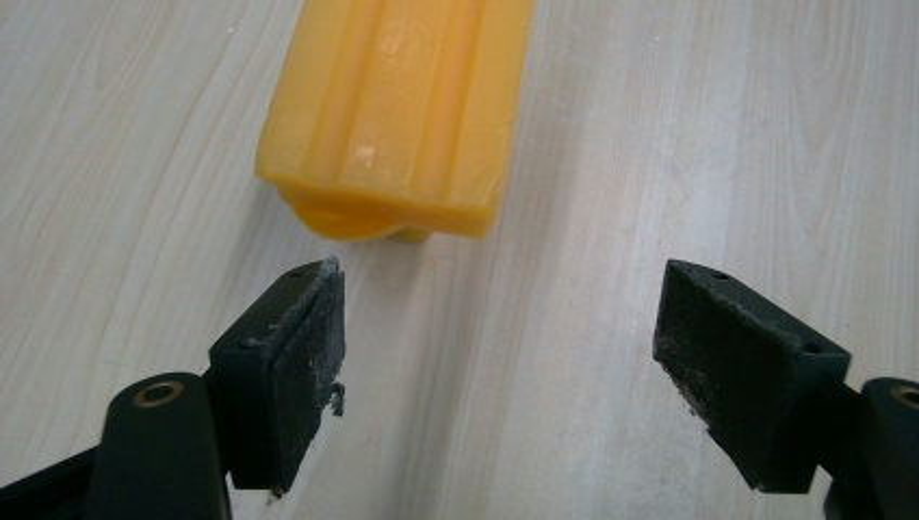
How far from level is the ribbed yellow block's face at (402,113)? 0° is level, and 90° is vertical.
1 degree
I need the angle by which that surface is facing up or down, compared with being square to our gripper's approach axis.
up by 31 degrees
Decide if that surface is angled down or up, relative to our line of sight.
up
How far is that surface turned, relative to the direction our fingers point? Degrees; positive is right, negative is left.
0
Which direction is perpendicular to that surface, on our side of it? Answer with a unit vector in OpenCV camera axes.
[0.00, -0.23, -0.97]
